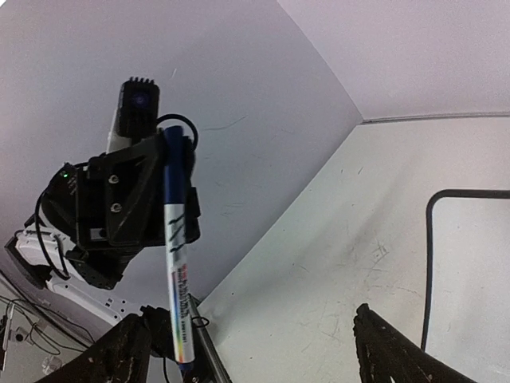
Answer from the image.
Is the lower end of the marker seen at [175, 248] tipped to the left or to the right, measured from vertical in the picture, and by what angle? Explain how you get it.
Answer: Ends: lower [185, 369]; upper [175, 126]
Result: 2° right
